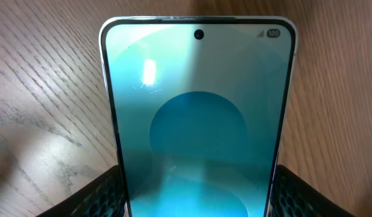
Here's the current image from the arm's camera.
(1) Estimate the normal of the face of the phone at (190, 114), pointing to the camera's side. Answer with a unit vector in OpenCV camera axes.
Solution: x=-0.04, y=0.31, z=-0.95
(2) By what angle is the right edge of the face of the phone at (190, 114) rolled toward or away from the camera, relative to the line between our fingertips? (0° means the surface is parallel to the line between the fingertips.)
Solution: 0 deg
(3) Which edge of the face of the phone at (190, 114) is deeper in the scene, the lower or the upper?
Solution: Lower
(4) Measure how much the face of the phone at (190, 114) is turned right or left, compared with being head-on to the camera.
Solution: 1 deg left
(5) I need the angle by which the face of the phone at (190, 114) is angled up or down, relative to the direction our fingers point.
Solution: 8 deg up
